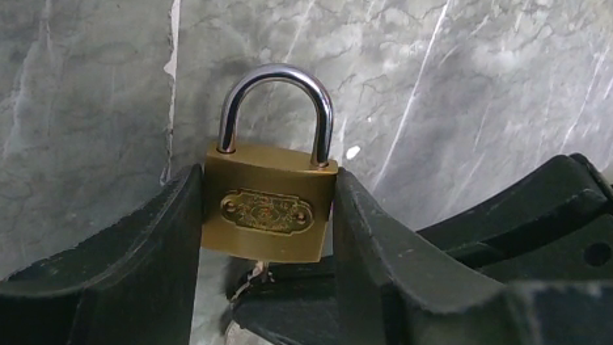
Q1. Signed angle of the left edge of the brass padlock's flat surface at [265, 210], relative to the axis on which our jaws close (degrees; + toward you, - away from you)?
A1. -1

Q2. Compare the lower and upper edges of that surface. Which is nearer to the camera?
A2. The upper edge

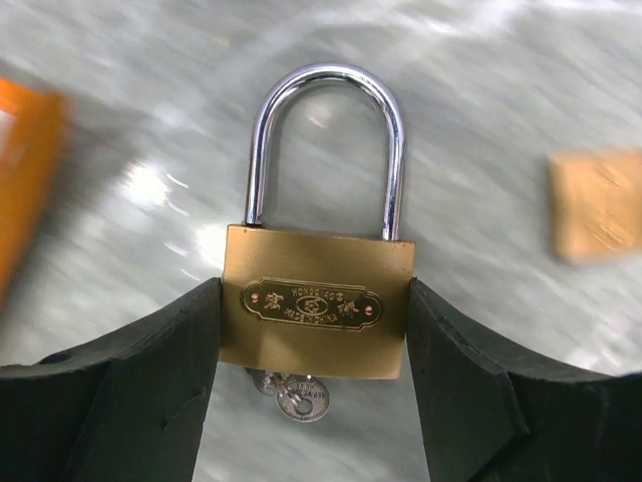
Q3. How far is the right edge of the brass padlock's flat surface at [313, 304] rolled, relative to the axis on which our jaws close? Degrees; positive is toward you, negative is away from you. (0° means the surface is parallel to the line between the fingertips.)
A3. 0

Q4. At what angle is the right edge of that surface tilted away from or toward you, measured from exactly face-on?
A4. 3° toward me

